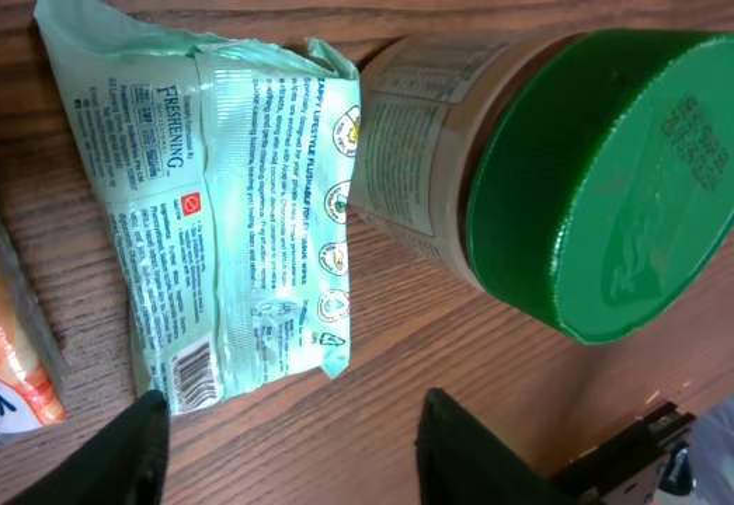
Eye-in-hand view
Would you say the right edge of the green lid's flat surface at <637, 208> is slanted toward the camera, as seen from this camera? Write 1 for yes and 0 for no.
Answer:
0
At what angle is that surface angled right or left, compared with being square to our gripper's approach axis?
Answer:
24° right
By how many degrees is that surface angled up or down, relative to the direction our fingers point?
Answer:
2° up
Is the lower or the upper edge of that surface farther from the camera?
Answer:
The lower edge
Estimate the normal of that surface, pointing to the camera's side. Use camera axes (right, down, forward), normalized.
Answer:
x=0.55, y=0.38, z=-0.75
